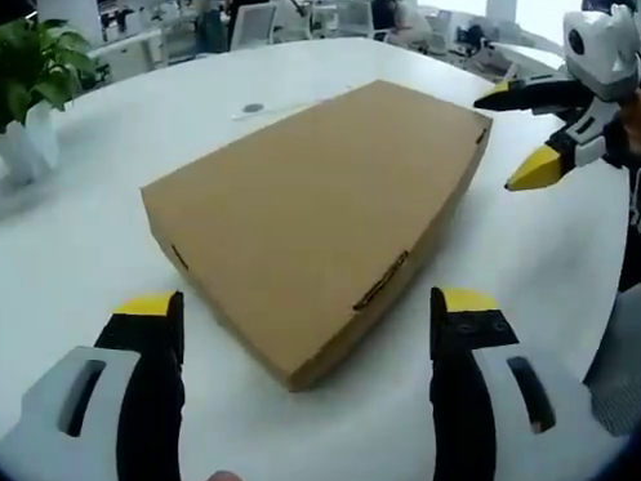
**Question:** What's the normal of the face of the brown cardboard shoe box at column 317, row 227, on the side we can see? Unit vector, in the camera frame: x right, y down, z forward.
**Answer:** [0.01, -0.61, -0.79]

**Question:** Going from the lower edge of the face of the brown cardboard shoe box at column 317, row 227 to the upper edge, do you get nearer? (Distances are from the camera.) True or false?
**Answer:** false

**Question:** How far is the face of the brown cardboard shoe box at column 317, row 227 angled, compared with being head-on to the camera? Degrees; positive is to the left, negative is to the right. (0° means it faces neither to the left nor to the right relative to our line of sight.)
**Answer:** -1

